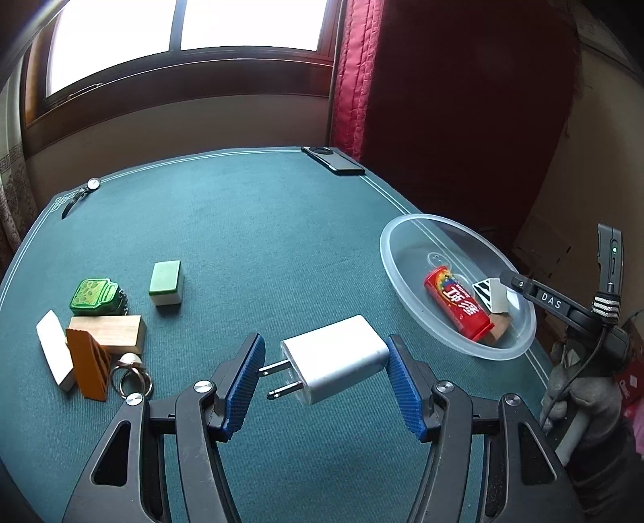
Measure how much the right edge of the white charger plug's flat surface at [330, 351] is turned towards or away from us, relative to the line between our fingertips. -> away from us by 5°
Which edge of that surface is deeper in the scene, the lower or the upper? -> the upper edge
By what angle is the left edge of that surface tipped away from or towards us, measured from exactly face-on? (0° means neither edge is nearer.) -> towards us by 8°
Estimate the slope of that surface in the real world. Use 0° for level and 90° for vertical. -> 4°
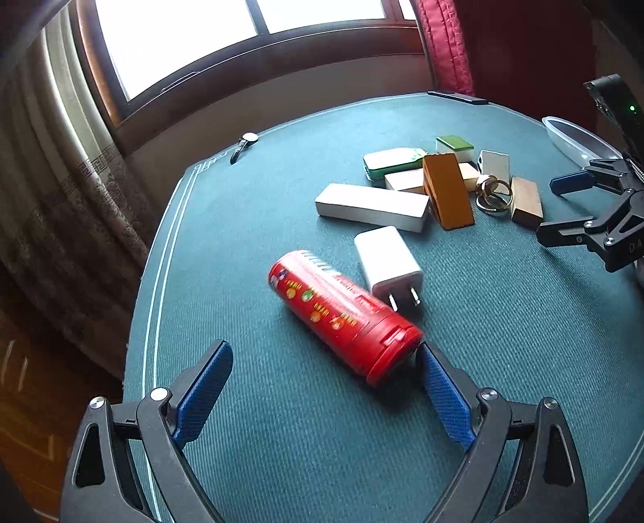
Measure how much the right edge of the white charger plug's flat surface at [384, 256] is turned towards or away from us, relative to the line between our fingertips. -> towards us by 13°
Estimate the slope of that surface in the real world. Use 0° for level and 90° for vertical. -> 2°
